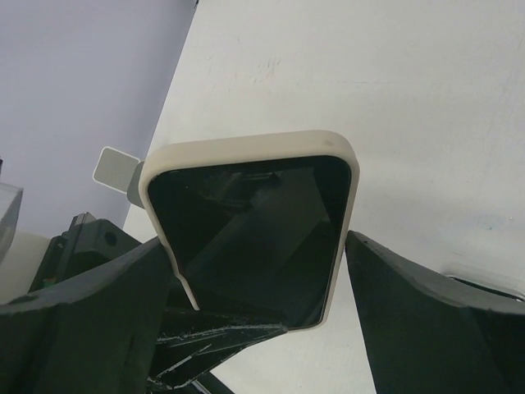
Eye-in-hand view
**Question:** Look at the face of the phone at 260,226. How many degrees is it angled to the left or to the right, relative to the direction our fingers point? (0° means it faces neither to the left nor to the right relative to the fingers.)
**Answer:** right by 4°

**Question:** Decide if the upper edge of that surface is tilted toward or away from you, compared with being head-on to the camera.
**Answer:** toward

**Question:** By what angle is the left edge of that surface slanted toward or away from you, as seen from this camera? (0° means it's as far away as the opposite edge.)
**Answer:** toward by 5°

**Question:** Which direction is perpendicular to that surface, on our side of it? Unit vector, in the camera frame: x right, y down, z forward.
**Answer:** x=0.06, y=0.70, z=-0.71

